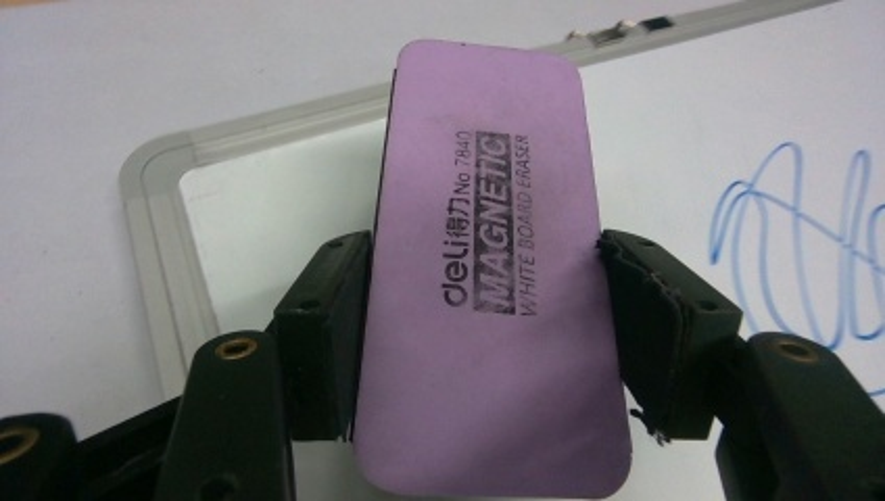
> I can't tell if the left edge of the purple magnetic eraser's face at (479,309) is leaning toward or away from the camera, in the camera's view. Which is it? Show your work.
Normal (right, down, forward): (0.08, -0.39, -0.92)
Result: Toward the camera.
